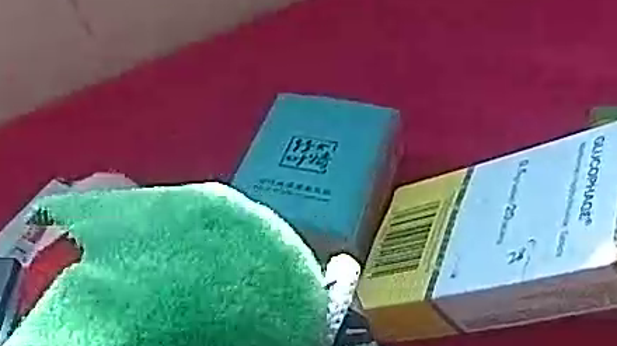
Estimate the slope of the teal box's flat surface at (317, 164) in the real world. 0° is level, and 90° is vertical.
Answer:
14°.
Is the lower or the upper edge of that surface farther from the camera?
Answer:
The upper edge.
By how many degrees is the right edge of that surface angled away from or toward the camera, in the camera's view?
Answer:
5° toward the camera.
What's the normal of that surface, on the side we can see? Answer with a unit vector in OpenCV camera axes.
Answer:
(-0.06, -0.75, -0.66)
